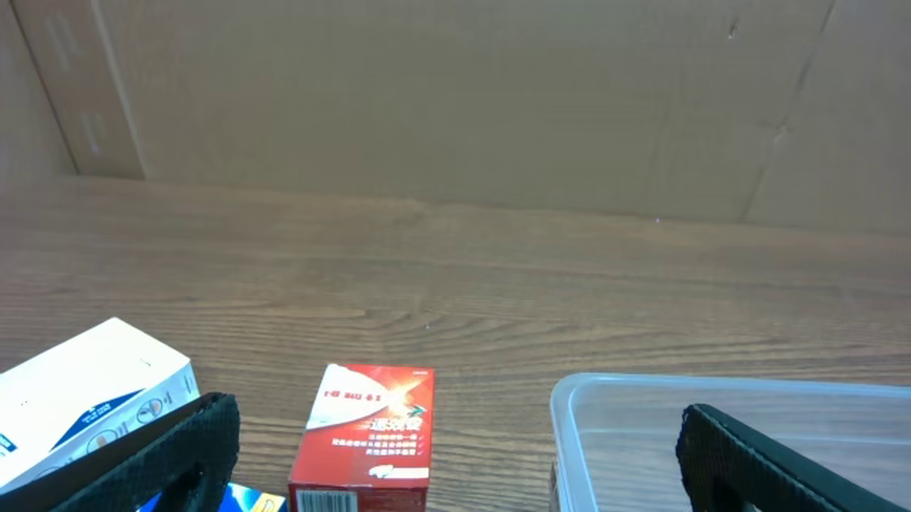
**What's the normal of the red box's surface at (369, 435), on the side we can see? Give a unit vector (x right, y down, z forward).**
[0.07, -0.86, -0.51]

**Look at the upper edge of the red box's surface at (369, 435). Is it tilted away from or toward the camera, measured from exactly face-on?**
away from the camera

